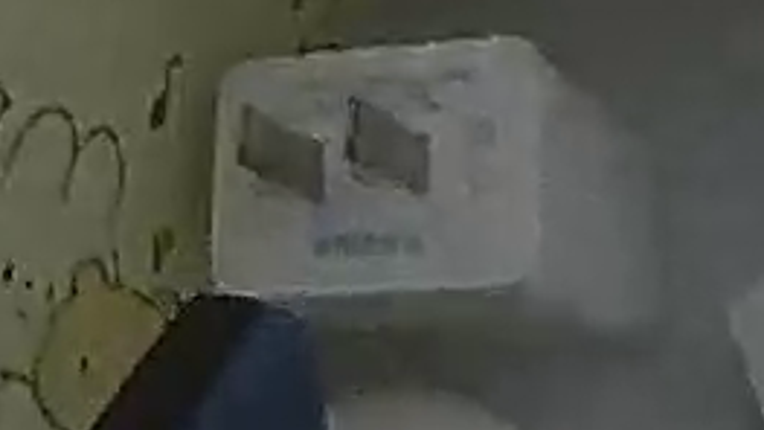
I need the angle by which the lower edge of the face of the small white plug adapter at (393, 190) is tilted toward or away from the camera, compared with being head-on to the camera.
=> 13 degrees toward
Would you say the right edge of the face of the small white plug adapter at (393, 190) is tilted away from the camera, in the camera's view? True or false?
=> false
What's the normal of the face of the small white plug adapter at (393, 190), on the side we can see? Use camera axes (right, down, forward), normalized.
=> x=-0.47, y=-0.19, z=-0.86
